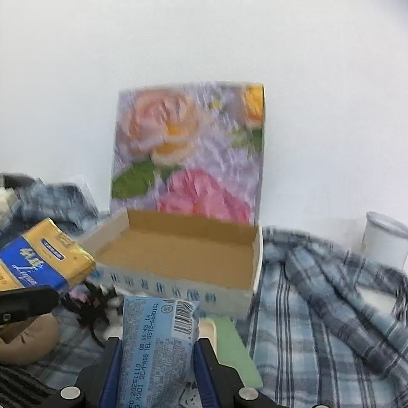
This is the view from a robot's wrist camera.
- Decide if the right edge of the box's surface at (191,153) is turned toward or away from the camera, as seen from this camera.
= Toward.
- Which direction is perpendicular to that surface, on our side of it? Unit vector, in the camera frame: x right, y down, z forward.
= x=-0.25, y=-0.01, z=-0.97
